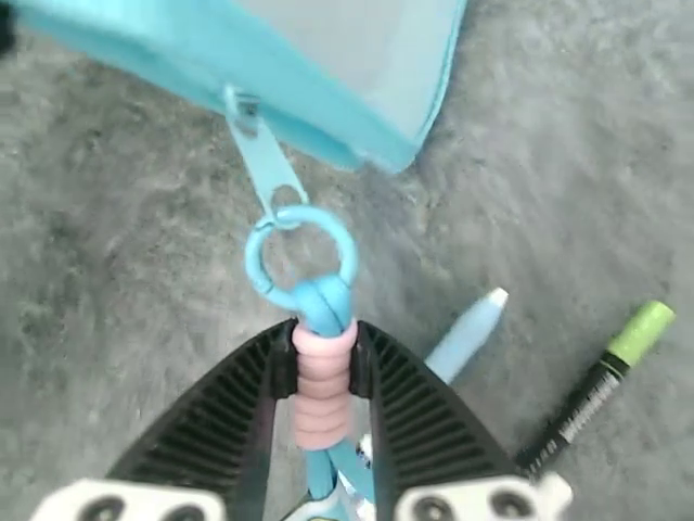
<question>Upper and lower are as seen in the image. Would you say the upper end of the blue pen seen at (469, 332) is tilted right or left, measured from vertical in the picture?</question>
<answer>Right</answer>
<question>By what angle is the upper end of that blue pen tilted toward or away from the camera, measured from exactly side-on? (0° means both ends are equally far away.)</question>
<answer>4° away</answer>
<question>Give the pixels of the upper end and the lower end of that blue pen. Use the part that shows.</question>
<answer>(503, 289) and (435, 374)</answer>
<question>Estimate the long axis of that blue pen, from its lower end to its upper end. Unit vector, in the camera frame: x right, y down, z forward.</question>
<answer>(0.63, -0.78, 0.03)</answer>
